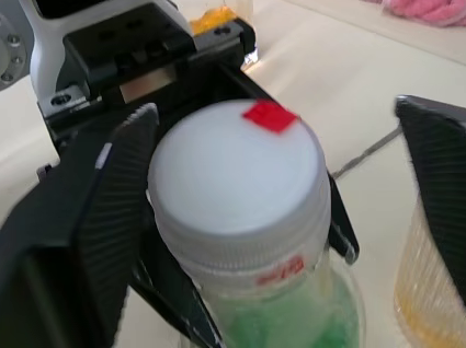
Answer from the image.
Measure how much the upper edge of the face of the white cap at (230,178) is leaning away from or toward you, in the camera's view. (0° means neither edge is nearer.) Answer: away by 36°
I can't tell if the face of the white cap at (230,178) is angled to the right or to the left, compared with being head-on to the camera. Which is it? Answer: left
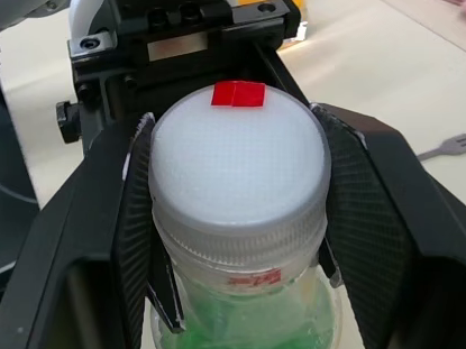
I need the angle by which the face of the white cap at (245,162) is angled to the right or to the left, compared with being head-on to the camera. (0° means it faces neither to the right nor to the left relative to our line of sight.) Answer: left by 1°
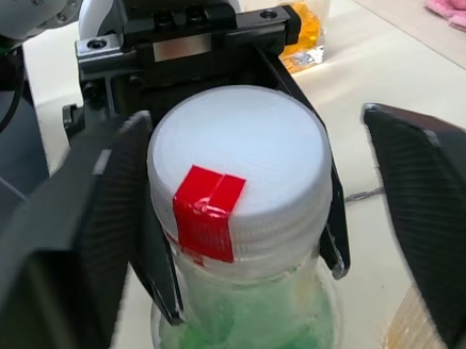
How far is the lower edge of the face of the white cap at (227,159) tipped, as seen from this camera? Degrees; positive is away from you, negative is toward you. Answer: -45
